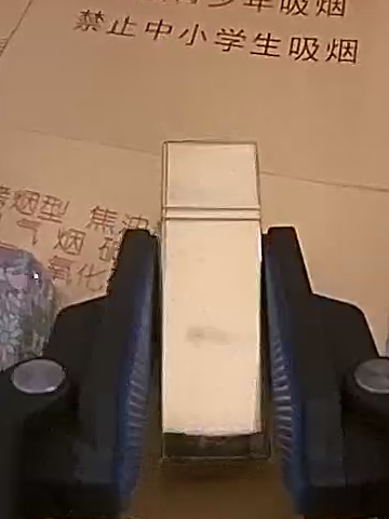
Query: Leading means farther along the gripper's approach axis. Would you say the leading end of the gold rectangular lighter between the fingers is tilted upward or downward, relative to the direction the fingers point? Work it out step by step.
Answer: Ends: upper 213,140; lower 209,457
Axis, lower to upper (right, down, forward): (0.03, -0.92, 0.39)
Fingers: (0.03, -0.51, 0.86)
Result: Up.
